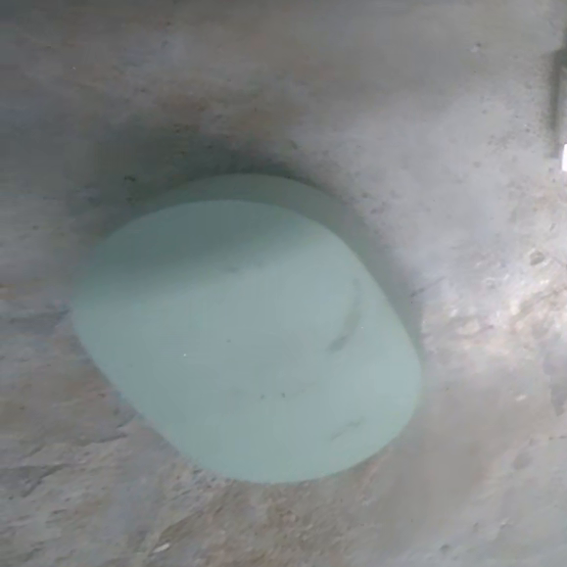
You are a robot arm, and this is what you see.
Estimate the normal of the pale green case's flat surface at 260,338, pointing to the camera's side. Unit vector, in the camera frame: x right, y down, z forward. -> x=-0.26, y=0.32, z=-0.91
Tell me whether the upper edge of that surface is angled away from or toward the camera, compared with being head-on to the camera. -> toward
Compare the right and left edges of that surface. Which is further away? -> left
